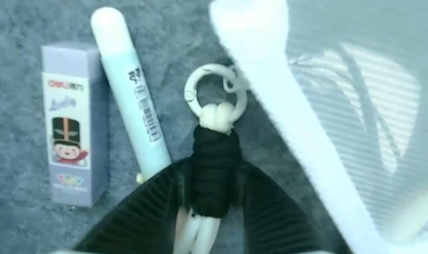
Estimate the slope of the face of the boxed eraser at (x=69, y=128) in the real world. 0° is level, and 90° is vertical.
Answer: 1 degree
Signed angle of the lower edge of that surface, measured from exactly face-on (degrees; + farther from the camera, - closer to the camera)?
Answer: 25
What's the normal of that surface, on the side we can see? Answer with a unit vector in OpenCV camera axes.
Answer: (-0.07, 0.38, -0.92)
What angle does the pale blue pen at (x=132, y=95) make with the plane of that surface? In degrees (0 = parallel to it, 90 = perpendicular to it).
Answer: 1 degree
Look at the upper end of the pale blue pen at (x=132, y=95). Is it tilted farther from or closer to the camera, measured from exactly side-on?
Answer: closer
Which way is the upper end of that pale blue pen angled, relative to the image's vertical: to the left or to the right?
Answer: left
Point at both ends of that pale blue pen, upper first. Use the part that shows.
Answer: (x=103, y=7) and (x=158, y=176)
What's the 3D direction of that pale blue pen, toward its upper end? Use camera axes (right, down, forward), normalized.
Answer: (-0.22, -0.91, -0.34)
